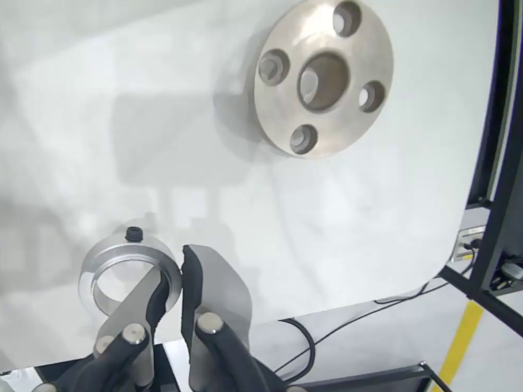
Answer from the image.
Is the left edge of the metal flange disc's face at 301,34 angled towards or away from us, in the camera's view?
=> Towards.
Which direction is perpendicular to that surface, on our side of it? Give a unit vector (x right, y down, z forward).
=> x=0.30, y=0.28, z=-0.91
